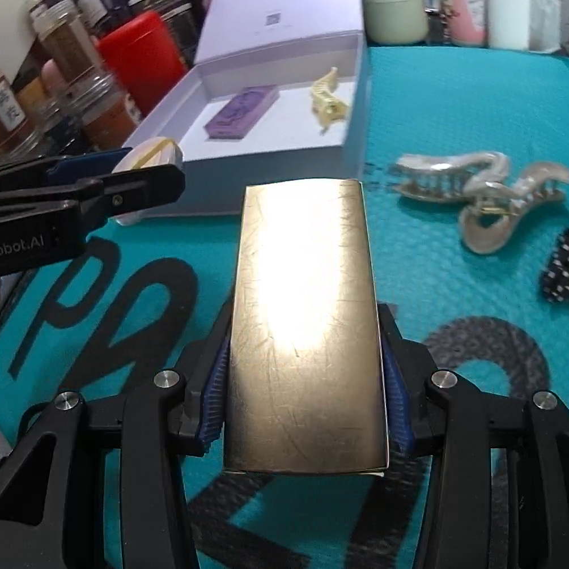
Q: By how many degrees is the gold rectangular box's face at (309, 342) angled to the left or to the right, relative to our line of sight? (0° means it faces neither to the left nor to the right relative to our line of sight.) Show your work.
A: Normal (right, down, forward): x=-0.17, y=-0.42, z=-0.89
Result: 6° to the left
